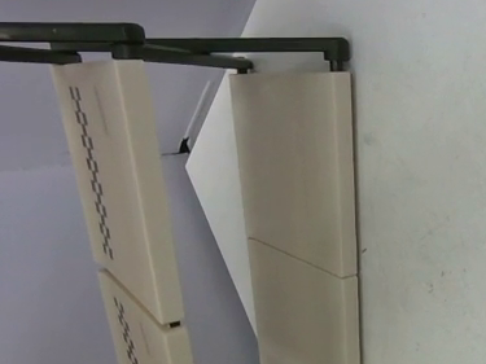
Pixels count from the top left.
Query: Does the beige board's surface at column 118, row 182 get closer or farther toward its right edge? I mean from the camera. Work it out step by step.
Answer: Normal (right, down, forward): [-0.90, 0.13, -0.40]
Result: closer
